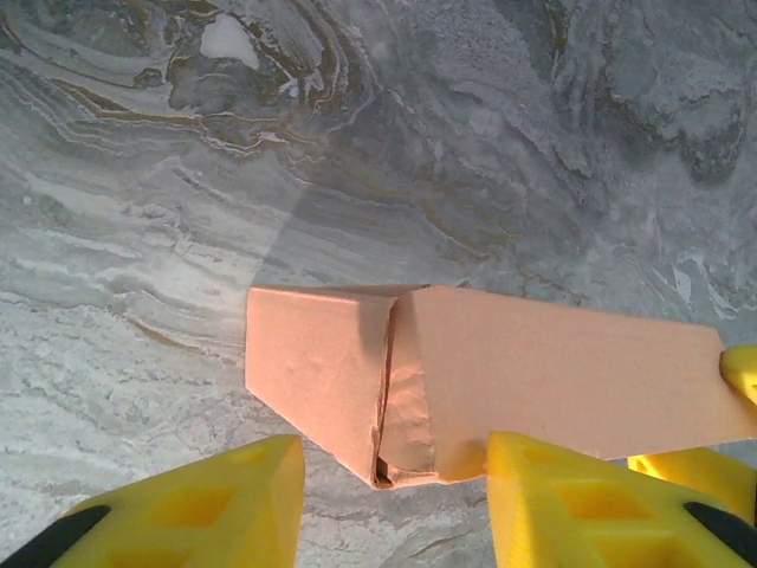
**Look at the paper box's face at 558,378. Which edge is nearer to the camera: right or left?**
the left edge

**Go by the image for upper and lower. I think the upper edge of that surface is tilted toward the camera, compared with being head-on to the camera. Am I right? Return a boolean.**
false

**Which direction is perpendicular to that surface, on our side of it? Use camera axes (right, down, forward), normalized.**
[0.51, -0.25, -0.82]

